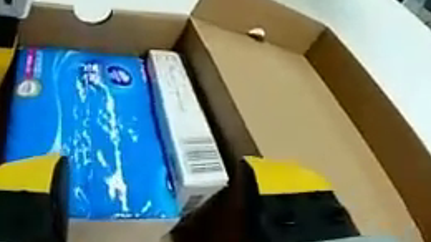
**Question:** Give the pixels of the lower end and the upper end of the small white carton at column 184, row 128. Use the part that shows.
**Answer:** column 211, row 207 and column 157, row 48

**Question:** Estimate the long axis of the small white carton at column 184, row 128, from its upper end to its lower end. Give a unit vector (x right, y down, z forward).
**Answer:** (0.33, 0.77, -0.55)

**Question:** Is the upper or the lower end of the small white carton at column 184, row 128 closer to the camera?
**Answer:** Lower

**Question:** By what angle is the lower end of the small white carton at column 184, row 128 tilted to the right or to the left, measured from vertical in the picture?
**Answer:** Right by 19°

